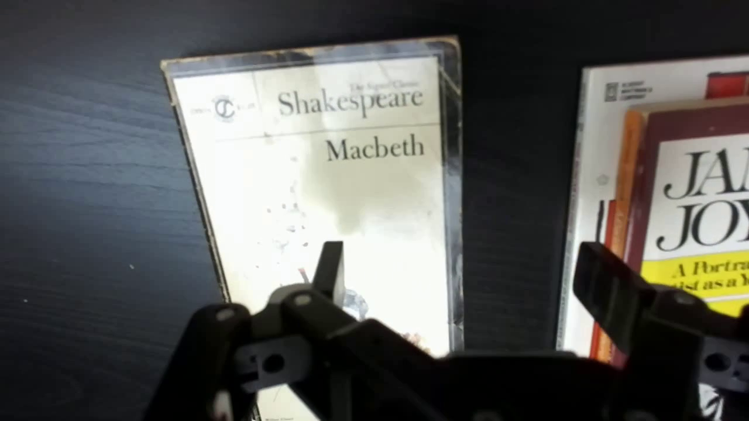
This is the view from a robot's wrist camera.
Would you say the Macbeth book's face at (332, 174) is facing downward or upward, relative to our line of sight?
downward
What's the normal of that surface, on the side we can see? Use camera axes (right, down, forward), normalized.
(0.04, 0.38, -0.92)
